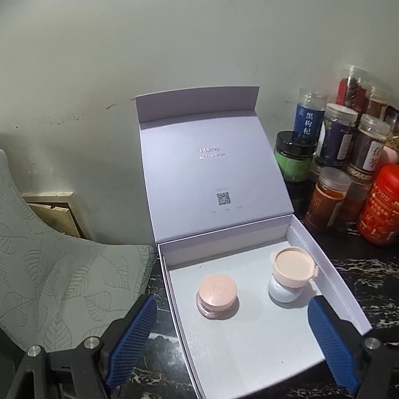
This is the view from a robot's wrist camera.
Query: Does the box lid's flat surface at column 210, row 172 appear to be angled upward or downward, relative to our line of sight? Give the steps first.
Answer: Normal (right, down, forward): x=0.07, y=-0.37, z=-0.93
Result: Upward
